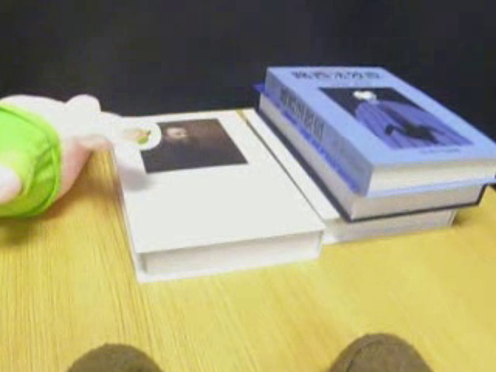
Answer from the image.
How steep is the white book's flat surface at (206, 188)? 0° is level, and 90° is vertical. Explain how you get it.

Normal (right, down, forward): (0.08, -0.84, -0.53)
Up: (0.08, -0.83, -0.55)
Result: 1 deg

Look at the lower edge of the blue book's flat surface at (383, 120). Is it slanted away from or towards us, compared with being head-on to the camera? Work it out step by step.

Normal (right, down, forward): (0.07, -0.84, -0.53)
Result: Towards

